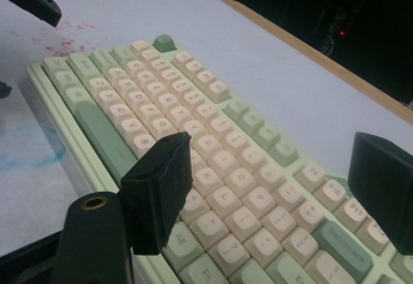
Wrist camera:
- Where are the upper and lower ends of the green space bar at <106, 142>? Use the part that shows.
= <80, 103> and <130, 178>
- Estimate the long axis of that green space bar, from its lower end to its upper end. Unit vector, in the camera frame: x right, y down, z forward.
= x=-0.58, y=-0.64, z=0.50
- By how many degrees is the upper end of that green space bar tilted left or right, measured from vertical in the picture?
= left by 34 degrees
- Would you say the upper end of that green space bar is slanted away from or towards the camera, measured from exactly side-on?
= away
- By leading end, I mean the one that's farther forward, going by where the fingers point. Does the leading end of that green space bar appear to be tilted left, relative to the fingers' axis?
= yes
